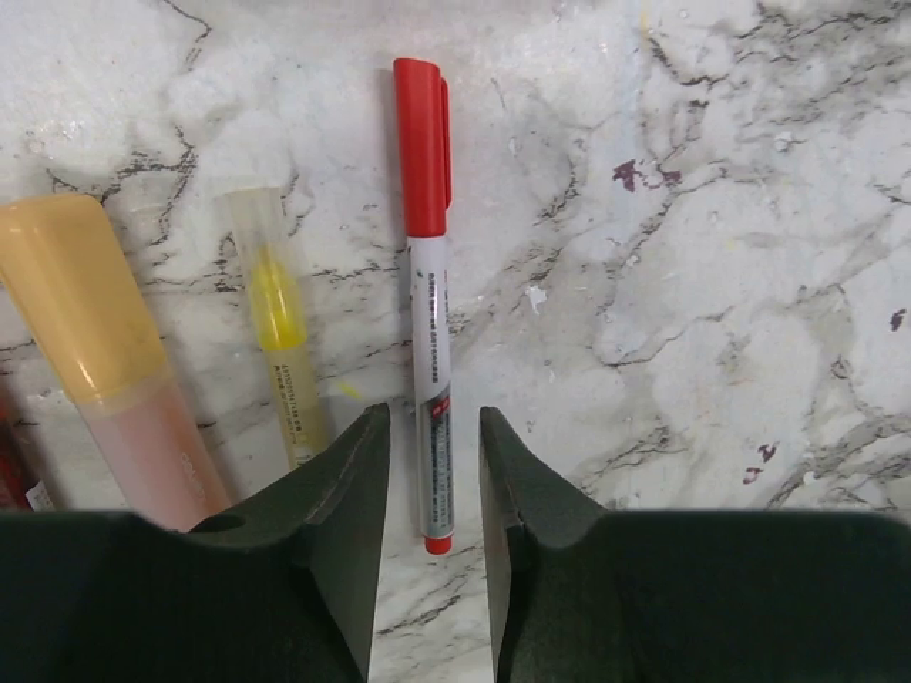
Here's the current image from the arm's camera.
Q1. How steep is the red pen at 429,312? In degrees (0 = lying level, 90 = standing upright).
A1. 0°

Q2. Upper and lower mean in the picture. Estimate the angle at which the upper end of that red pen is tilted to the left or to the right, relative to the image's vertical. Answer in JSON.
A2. {"direction": "left", "degrees": 2}

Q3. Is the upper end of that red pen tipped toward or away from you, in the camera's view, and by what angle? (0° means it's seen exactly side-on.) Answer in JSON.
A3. {"direction": "toward", "degrees": 18}

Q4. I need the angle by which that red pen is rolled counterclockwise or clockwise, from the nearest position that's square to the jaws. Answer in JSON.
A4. {"direction": "CCW", "degrees": 1}

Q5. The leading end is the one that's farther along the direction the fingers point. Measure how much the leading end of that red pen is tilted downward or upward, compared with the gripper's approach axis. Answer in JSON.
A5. {"direction": "up", "degrees": 58}

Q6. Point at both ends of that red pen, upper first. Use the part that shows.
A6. 422,57 and 437,554

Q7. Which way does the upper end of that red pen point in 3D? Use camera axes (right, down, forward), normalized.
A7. (-0.02, -0.95, -0.30)

